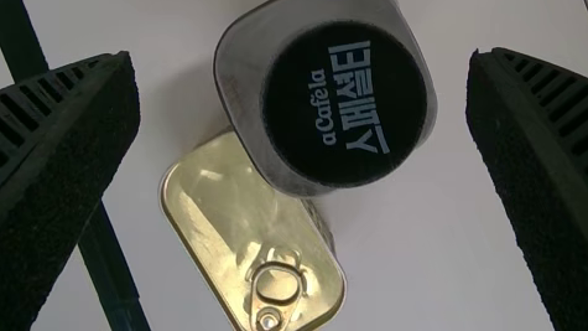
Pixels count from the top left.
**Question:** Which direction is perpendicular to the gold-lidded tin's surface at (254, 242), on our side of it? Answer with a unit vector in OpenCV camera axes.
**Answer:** x=-0.02, y=0.28, z=-0.96

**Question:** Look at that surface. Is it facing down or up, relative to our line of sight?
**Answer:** Down

